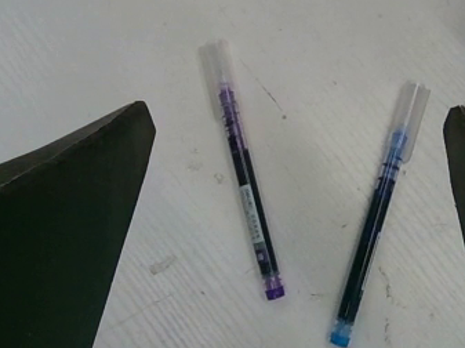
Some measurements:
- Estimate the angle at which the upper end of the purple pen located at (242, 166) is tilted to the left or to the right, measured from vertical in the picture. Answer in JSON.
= {"direction": "left", "degrees": 14}
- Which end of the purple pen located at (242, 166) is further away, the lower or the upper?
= Upper.
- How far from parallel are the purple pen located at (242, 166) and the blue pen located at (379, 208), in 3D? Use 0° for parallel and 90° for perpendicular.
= 37 degrees.
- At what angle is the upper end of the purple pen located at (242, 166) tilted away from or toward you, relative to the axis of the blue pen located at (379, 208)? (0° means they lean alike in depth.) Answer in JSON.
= {"direction": "away", "degrees": 5}
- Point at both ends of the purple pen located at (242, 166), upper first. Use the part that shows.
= (211, 43) and (276, 298)
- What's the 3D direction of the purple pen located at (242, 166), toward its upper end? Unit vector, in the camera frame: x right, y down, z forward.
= [-0.25, -0.95, 0.19]
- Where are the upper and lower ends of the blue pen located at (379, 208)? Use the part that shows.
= (418, 84) and (335, 345)
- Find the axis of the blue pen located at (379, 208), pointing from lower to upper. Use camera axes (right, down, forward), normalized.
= [0.38, -0.92, 0.10]
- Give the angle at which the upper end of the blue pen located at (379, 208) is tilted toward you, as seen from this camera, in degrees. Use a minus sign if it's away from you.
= -8
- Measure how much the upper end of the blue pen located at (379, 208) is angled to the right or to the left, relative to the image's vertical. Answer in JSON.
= {"direction": "right", "degrees": 18}
